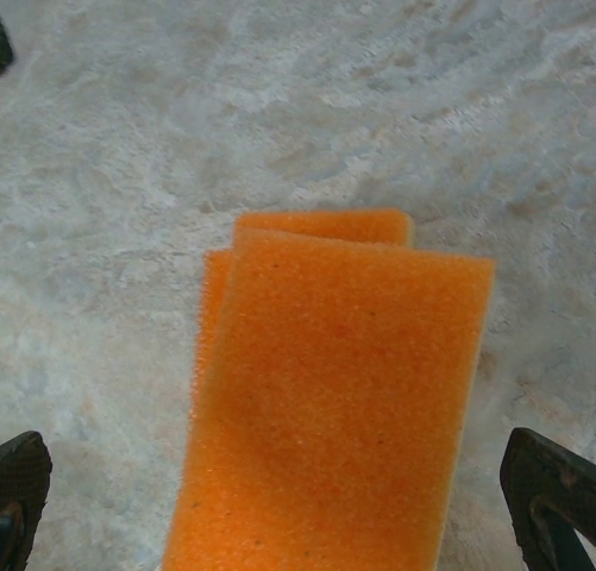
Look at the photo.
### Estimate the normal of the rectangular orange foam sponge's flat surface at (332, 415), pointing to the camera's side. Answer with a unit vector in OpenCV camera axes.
(-0.34, -0.18, -0.92)

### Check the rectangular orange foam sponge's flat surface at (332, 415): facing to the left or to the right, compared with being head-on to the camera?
left

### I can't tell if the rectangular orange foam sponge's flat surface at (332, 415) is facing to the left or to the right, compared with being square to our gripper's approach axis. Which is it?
left

